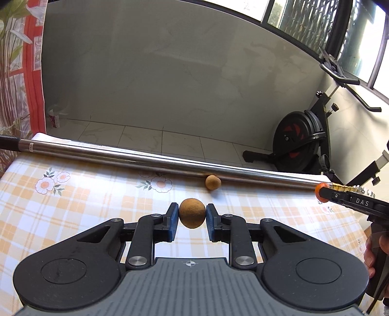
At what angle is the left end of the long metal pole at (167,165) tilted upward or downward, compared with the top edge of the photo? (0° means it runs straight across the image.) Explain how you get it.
Ends: left (17,143); right (320,185)
Result: Upward by 8 degrees
